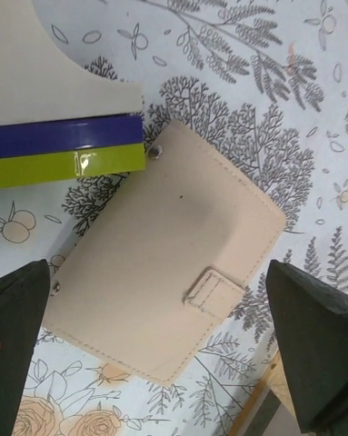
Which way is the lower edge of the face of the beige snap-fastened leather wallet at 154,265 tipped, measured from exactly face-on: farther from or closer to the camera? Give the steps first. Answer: Normal (right, down, forward): x=0.32, y=0.25, z=-0.92
Result: farther from the camera
